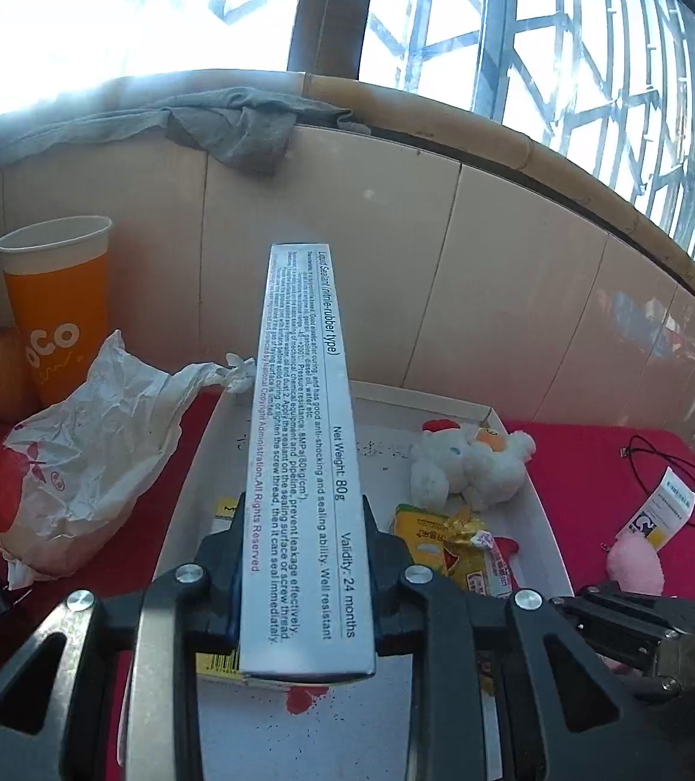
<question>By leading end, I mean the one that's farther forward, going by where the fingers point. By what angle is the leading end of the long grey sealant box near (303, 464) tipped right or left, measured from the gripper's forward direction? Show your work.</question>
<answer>Ends: upper (296, 244); lower (310, 682)
Axis, lower to upper (right, down, forward): [-0.10, -0.76, 0.64]
Fingers: [-0.13, -0.22, 0.97]
Result: 2 deg left</answer>
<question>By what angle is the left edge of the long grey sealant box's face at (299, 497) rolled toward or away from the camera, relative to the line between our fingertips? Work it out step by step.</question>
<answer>Normal (right, down, forward): [0.08, -0.65, -0.75]
Line between the fingertips: [0.99, 0.01, 0.13]
Result: 1 deg away from the camera</answer>
